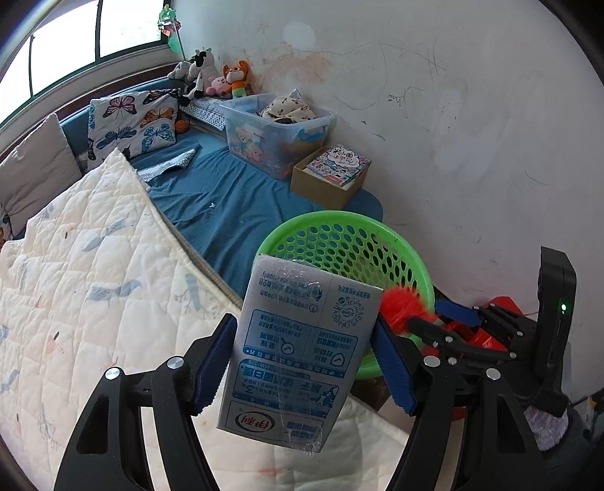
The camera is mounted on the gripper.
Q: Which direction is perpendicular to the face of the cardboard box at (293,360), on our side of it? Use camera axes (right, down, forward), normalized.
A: [0.04, -0.09, -0.99]
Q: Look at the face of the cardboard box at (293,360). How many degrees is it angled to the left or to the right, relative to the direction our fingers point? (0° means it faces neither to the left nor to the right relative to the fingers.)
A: Right by 2 deg
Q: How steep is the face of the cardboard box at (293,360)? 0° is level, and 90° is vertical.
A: 35 deg
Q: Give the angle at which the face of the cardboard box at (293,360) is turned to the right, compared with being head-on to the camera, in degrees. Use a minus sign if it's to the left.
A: 0
